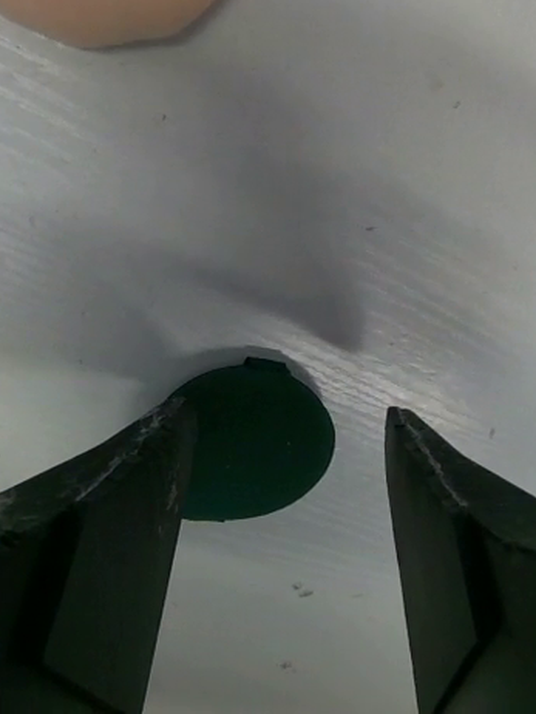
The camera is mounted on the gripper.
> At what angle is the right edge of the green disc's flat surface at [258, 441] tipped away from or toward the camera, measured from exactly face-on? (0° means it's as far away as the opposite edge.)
Away from the camera by 8°
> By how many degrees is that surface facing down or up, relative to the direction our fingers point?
Up by 24°
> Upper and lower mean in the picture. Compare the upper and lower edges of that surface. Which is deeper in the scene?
The lower edge
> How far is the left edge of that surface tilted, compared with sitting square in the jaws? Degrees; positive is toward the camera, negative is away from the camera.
11
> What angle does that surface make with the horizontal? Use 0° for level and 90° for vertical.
3°
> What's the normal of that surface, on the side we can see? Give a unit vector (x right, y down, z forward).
[0.13, 0.44, -0.89]
